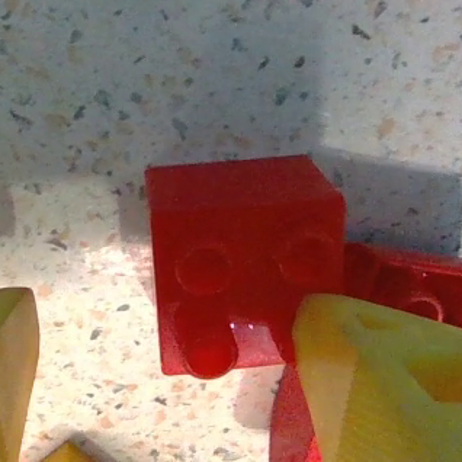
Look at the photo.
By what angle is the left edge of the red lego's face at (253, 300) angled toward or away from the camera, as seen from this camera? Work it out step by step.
Normal (right, down, forward): [0.16, 0.39, -0.91]
Result: 12° toward
